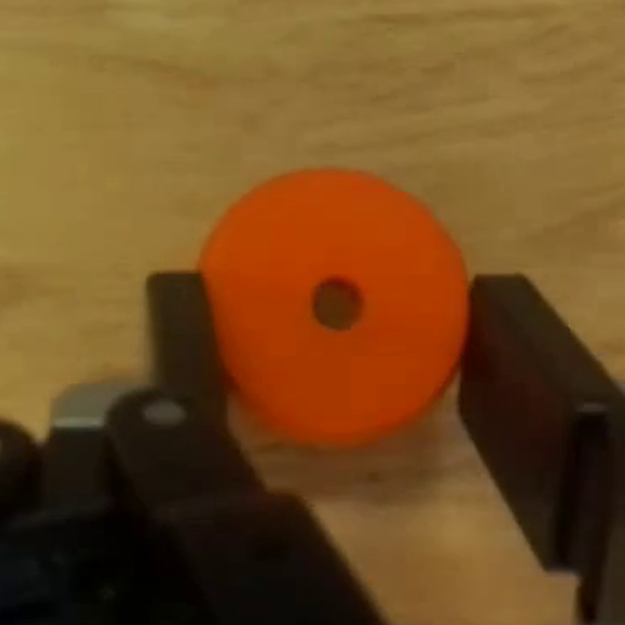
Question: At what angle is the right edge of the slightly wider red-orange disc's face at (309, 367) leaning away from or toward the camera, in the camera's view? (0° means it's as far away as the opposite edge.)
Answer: Away by 4 degrees

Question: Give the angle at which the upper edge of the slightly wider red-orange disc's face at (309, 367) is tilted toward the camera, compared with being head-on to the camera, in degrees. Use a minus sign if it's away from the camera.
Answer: -5

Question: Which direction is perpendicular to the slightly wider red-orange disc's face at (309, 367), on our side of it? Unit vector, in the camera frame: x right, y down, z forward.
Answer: [0.08, -0.13, -0.99]

